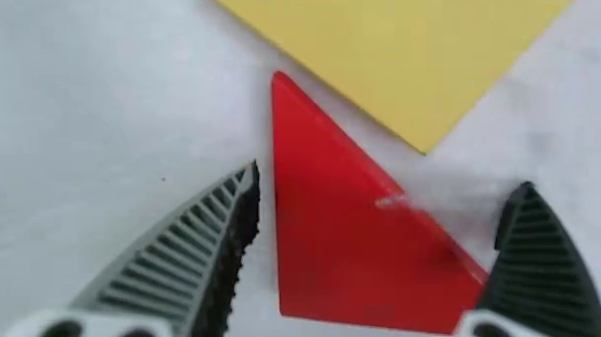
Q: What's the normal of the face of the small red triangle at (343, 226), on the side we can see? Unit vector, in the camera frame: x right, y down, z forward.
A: (-0.11, 0.49, -0.86)
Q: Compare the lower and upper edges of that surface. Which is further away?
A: lower
